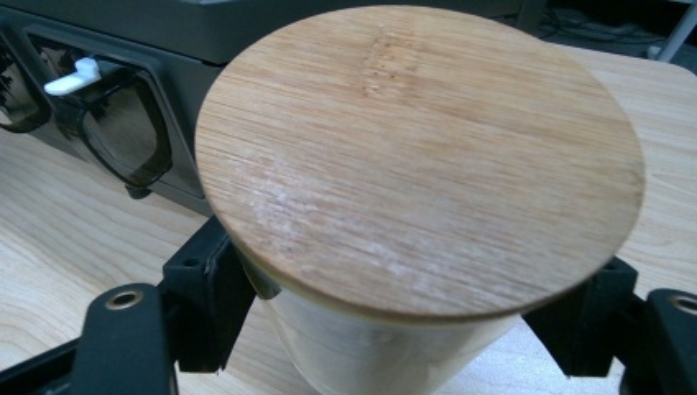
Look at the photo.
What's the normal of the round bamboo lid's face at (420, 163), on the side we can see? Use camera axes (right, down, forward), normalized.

(0.01, -0.57, -0.82)

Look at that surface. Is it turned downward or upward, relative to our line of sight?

Up

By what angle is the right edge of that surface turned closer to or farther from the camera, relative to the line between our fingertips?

0 degrees

